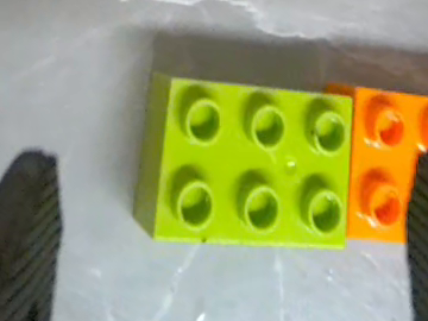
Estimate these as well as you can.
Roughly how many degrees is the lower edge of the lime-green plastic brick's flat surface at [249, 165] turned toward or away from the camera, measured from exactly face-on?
away by 8 degrees
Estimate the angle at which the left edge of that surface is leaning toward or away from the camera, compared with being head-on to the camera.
toward by 21 degrees
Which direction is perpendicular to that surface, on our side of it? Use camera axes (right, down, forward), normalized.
[0.31, 0.12, -0.94]
